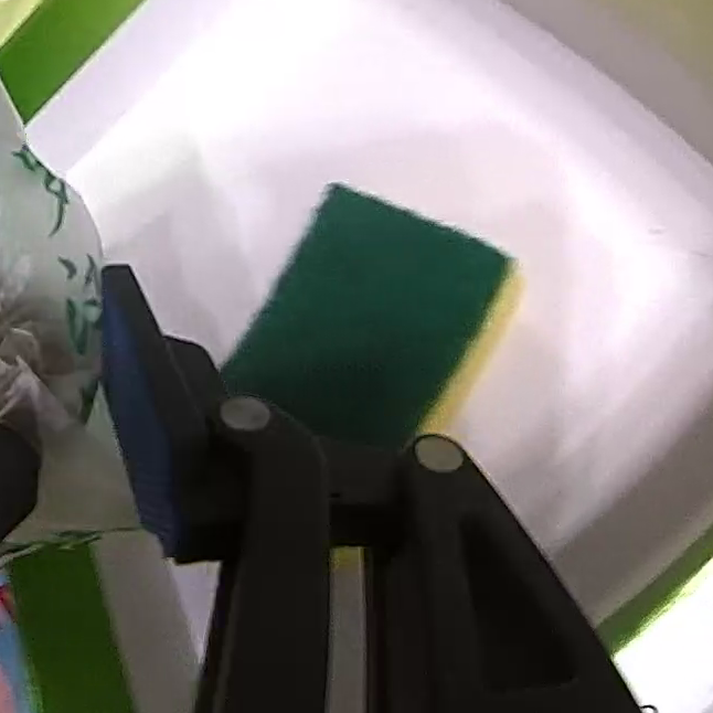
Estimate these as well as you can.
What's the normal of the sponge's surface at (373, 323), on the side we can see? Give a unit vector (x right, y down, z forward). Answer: (-0.33, -0.22, -0.92)
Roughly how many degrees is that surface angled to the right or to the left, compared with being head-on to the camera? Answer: Left by 19 degrees
